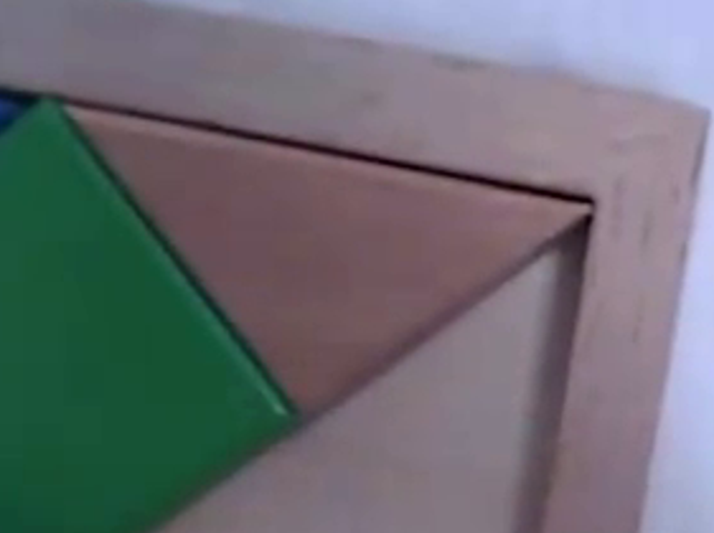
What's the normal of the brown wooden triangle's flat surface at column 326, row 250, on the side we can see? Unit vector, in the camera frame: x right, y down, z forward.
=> (-0.28, -0.02, -0.96)
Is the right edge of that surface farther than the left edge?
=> no
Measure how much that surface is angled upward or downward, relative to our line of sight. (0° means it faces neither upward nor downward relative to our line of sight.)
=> 2 degrees up
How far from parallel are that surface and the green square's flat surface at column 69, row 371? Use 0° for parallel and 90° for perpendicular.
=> 2 degrees
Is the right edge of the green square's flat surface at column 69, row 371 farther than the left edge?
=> no
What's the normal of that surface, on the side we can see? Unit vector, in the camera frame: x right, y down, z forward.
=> (-0.26, -0.04, -0.96)
